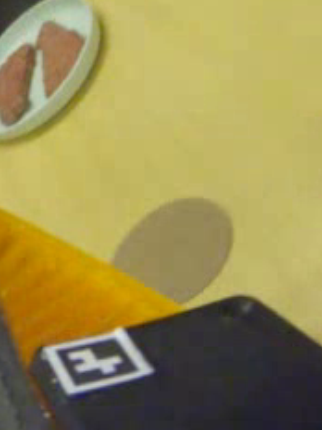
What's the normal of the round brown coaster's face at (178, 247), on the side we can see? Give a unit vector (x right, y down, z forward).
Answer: (-0.57, -0.42, -0.71)
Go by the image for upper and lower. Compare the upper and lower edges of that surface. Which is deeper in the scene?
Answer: the upper edge
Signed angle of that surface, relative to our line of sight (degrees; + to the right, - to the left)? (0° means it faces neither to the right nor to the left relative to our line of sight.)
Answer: -35
